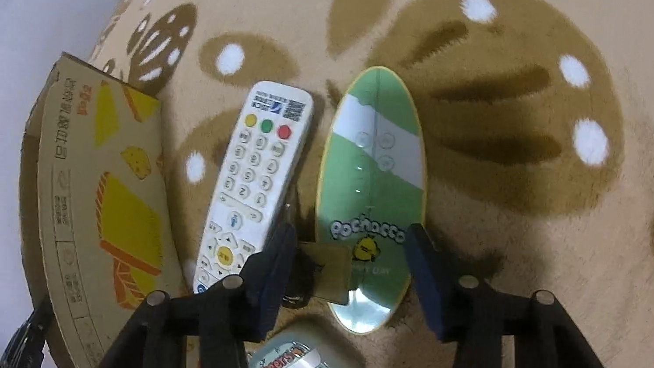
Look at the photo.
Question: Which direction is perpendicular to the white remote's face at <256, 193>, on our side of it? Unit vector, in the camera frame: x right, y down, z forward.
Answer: x=-0.27, y=-0.03, z=-0.96

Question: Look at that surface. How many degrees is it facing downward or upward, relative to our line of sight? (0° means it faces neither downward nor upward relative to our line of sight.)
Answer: 0°.

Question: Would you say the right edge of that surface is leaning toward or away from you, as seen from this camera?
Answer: Toward me.

